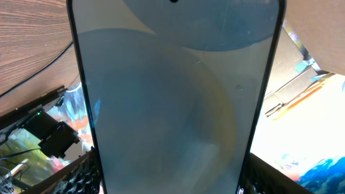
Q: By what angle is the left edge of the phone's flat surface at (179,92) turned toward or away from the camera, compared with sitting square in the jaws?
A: 2 deg away from the camera
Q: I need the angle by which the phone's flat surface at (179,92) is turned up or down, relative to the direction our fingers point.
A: 6 deg up
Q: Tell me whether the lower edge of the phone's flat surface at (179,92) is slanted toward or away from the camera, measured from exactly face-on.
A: Away from the camera
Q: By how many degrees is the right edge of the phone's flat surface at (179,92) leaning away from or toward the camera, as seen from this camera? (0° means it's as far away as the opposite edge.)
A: 0 deg
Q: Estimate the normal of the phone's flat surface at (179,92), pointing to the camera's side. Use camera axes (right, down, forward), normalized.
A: [-0.04, 0.34, -0.94]
